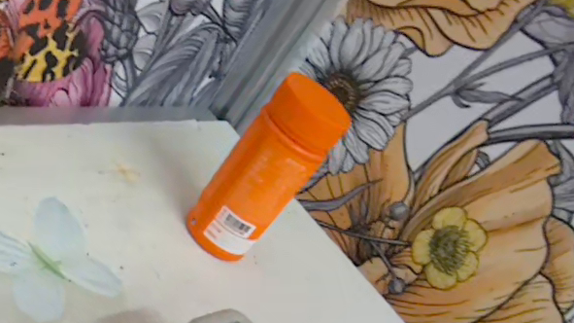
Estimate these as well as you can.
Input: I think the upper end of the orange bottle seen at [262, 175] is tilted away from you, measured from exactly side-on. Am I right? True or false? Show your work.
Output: Ends: upper [326, 89]; lower [205, 250]
Axis, lower to upper (right, down, forward): [0.60, -0.75, -0.28]
Result: False
